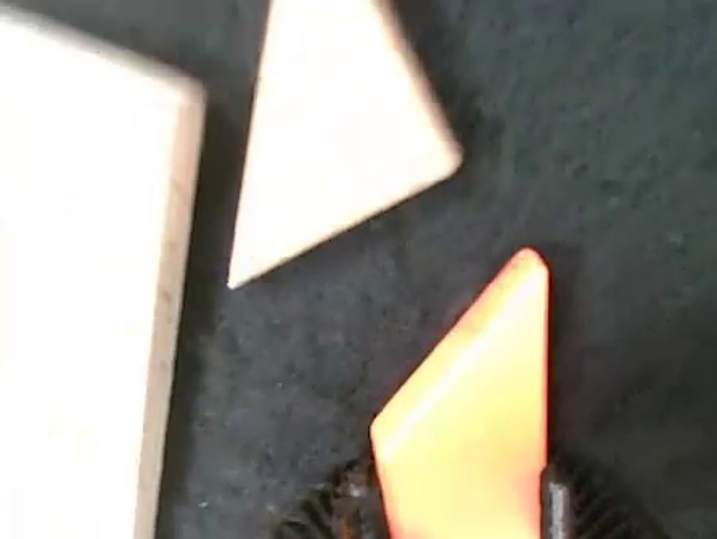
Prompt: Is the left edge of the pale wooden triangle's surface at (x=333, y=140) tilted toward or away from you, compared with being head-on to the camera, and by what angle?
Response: away from me by 14 degrees

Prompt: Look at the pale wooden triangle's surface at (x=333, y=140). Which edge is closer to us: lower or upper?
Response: the upper edge

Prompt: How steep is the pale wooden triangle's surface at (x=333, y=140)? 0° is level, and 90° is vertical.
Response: 1 degree

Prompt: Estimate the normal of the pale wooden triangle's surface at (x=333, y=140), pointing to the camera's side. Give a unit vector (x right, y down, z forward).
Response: x=-0.20, y=0.35, z=-0.92

